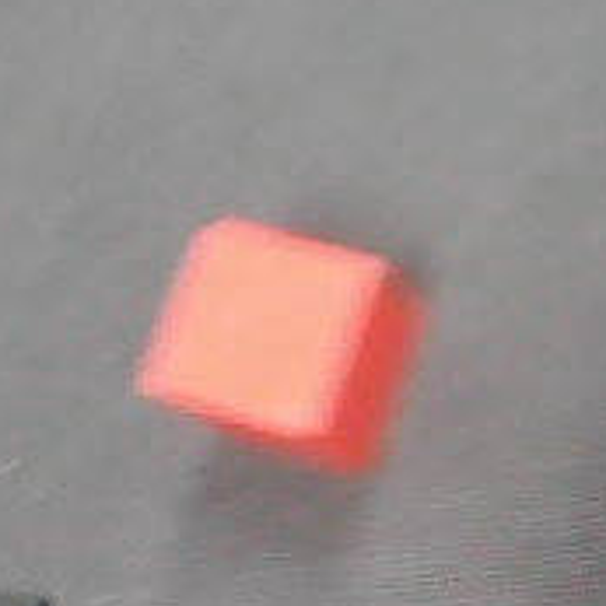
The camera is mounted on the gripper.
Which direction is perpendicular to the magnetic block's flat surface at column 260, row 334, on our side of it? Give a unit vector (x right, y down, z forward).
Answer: (-0.27, -0.35, -0.90)
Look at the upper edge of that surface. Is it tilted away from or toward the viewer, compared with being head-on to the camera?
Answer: away
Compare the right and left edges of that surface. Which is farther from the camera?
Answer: the left edge
